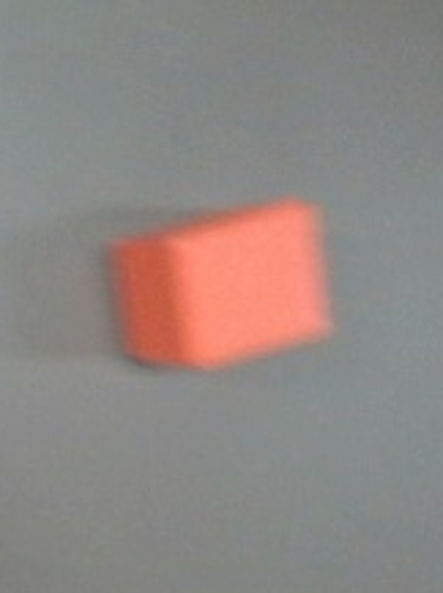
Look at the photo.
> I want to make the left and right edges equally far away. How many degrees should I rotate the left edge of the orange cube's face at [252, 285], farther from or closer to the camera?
turn it farther from the camera by 33 deg
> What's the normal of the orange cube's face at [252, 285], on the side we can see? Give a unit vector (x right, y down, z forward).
x=0.53, y=0.04, z=-0.85
